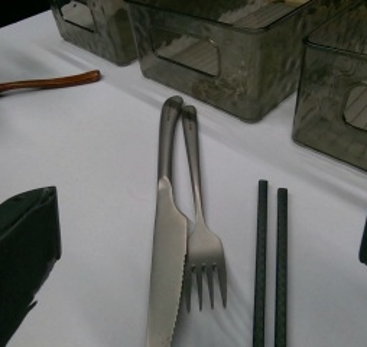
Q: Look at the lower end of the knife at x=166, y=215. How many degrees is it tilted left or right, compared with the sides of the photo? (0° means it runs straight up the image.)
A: 0°
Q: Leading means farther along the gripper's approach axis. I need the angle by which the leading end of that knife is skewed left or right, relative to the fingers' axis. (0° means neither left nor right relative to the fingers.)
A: left by 2°
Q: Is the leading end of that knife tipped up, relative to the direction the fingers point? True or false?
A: true
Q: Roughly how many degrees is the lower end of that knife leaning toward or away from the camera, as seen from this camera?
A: toward the camera by 46°
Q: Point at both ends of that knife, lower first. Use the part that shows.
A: x=167, y=346 and x=166, y=95
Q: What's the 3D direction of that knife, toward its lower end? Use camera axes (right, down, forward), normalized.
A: (0.04, 0.69, -0.72)
